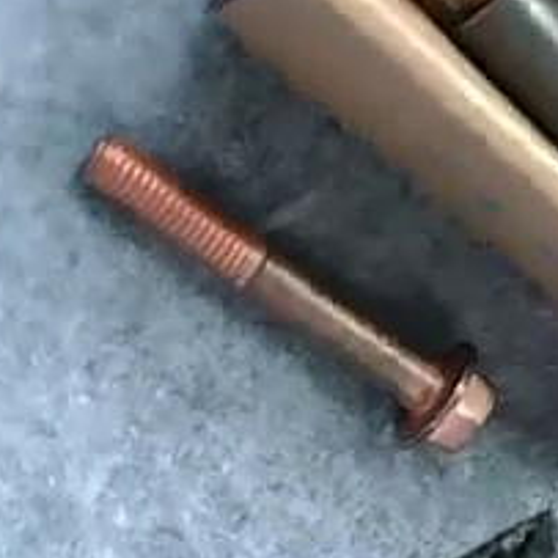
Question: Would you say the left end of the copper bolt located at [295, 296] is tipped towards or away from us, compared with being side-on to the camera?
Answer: Towards

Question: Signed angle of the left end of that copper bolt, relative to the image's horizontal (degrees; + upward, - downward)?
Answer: 34

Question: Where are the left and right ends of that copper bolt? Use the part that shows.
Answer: [87, 155] and [483, 425]

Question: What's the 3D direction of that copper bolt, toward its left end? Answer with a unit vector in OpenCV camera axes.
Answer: (-0.80, -0.56, -0.19)

